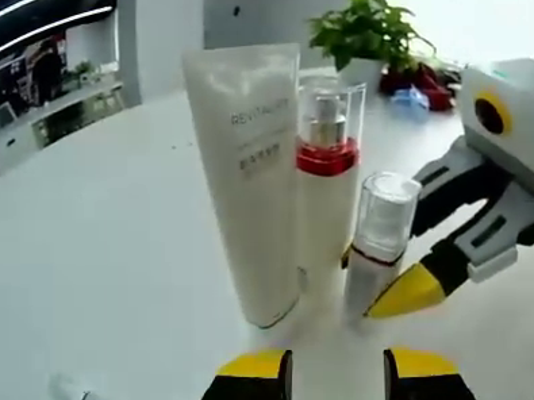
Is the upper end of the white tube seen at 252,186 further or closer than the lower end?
Closer.
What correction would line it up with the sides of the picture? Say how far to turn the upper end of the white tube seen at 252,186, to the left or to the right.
Turn it 6 deg right.
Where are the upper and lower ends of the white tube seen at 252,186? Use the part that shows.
244,45 and 273,326
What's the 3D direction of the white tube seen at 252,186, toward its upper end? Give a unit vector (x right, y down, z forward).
[-0.08, -0.86, -0.51]
